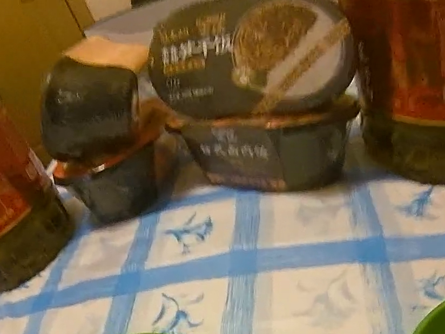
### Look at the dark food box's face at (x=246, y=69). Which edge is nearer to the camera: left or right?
the right edge

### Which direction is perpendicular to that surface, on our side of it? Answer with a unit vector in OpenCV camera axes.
[-0.49, 0.18, -0.85]

